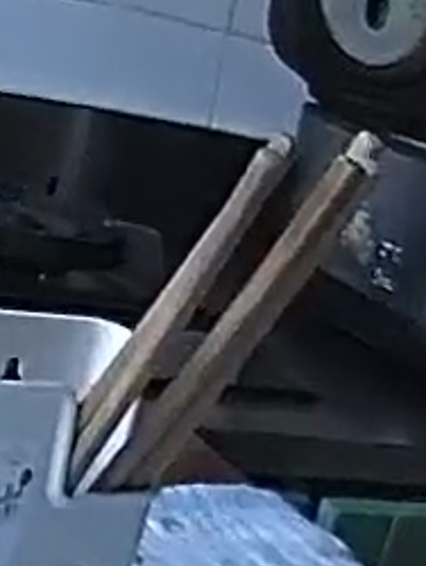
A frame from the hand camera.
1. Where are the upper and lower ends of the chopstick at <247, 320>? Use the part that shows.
<376, 135> and <112, 502>
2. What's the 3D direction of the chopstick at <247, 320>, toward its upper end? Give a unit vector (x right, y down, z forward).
[0.51, -0.71, -0.49]
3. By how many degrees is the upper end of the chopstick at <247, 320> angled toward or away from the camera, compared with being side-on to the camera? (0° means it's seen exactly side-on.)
Toward by 30 degrees.
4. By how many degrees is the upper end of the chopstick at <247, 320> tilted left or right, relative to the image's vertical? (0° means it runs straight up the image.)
Right by 36 degrees.
